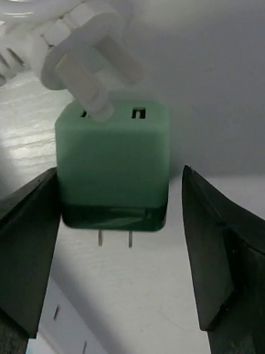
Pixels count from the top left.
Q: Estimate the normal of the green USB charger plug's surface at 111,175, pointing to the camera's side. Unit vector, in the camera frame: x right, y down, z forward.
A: [-0.10, 0.45, -0.89]
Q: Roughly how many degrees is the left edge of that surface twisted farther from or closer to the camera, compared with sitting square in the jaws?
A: 5° farther from the camera.
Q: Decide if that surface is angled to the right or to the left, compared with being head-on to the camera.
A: To the left.
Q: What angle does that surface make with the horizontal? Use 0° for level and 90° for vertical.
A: 6°.
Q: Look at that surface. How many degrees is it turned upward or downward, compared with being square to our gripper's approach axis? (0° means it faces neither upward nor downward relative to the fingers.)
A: 30° upward.
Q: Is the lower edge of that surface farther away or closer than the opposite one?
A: Farther away.
